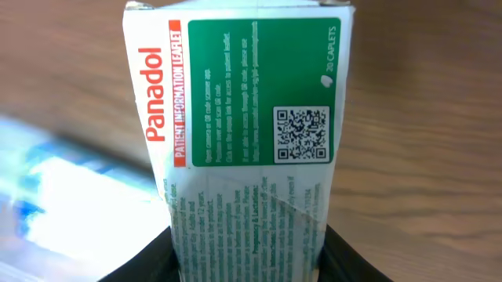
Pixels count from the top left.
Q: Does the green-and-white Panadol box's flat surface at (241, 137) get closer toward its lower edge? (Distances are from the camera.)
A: no
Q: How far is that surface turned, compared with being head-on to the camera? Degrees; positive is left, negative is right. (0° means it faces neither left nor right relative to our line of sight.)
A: 3
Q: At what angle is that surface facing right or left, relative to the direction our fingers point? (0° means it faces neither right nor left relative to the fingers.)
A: 1° left
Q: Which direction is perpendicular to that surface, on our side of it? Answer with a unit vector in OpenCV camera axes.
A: [-0.01, 0.19, -0.98]
